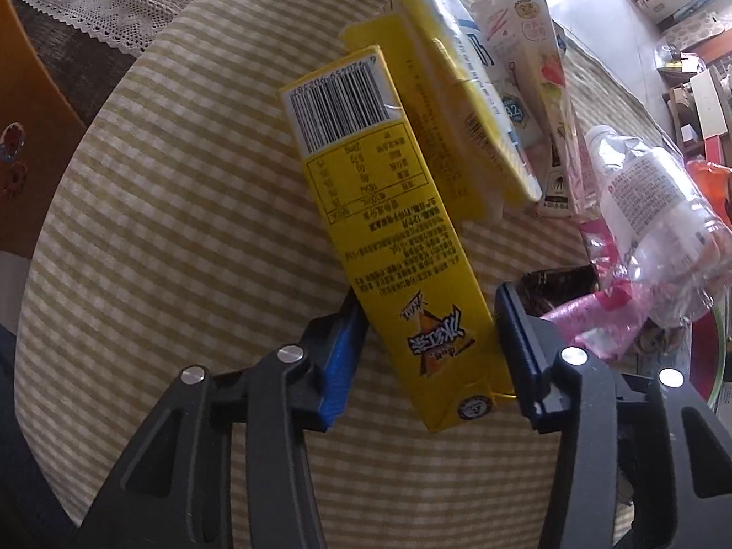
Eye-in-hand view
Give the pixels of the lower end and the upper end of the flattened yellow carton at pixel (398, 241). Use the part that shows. (475, 419) and (330, 59)
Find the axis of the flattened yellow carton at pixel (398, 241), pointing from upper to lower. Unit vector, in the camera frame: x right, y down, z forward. (0.38, 0.91, 0.14)
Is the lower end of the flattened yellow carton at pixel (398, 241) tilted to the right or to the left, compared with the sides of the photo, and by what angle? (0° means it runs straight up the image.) 22 deg right
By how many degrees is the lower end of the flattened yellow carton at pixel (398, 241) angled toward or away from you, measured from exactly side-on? 7 deg away
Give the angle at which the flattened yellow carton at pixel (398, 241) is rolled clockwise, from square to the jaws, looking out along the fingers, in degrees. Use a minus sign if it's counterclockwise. -22
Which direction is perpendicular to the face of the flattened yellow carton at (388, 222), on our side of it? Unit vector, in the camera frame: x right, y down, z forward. (-0.12, 0.20, -0.97)
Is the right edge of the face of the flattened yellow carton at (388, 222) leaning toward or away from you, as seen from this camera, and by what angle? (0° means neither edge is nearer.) 3 deg toward
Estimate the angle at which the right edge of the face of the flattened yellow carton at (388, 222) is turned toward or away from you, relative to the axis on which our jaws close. 3 deg away
